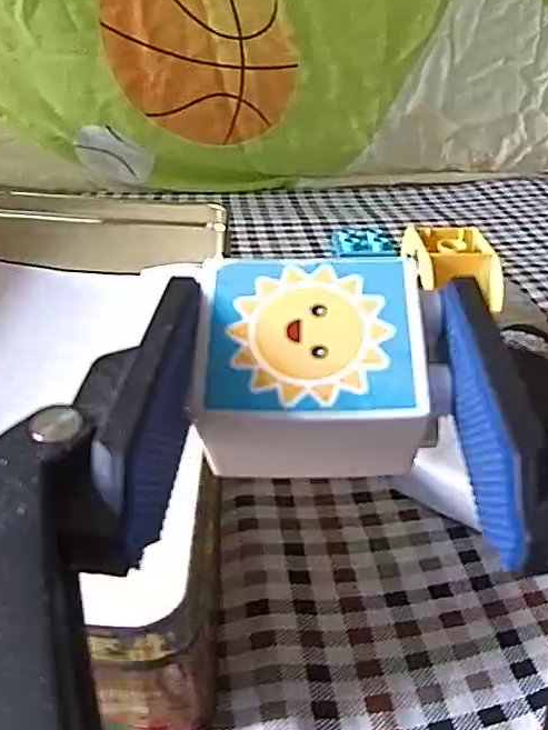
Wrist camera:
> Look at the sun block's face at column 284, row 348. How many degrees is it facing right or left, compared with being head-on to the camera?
left by 5°
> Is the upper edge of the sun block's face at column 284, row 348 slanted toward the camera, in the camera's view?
no
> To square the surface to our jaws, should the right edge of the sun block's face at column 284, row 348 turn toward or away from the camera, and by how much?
turn it away from the camera by 3°
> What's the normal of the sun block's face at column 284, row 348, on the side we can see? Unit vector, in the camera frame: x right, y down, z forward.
(-0.09, -0.37, -0.93)
